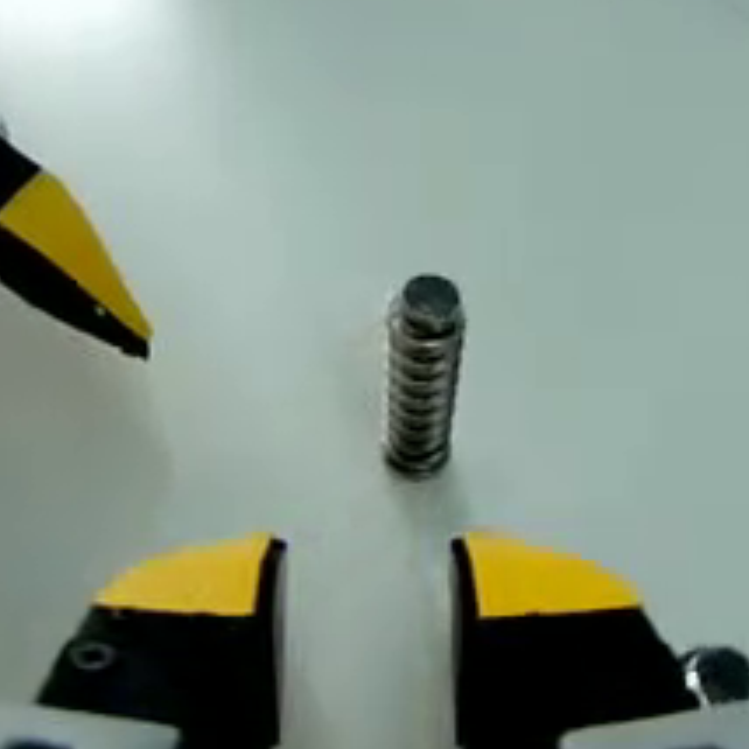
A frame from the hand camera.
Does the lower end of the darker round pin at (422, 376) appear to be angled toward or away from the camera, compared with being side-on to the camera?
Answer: away from the camera
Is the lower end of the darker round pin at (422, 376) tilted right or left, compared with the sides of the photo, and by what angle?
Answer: 5° left
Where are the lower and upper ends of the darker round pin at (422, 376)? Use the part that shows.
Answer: (414, 477) and (430, 274)
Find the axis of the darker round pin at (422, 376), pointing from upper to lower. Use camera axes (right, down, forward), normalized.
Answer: [0.00, 0.61, 0.79]
